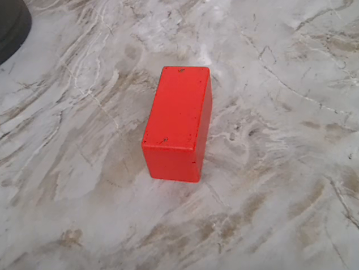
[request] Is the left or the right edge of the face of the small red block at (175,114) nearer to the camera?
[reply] The right edge
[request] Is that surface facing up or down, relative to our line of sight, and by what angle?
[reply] Up by 42 deg
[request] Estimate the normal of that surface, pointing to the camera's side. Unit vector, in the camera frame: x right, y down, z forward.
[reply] [-0.13, -0.63, -0.77]
